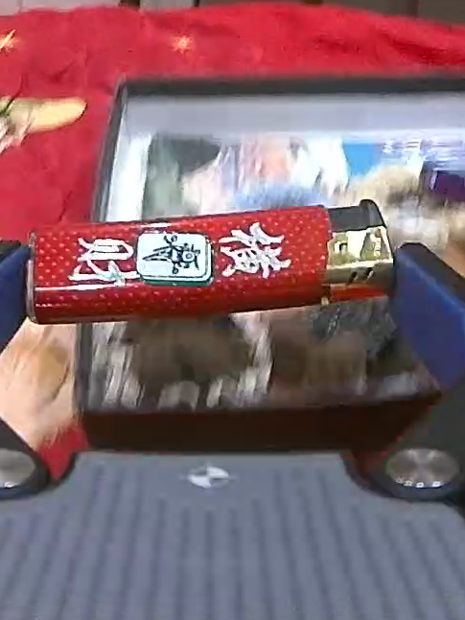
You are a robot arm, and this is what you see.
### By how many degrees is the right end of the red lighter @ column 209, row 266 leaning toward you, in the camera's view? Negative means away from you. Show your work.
Ends: right column 391, row 249; left column 27, row 276
Axis, left to right (right, down, forward): (0.99, -0.08, 0.11)
Result: -5

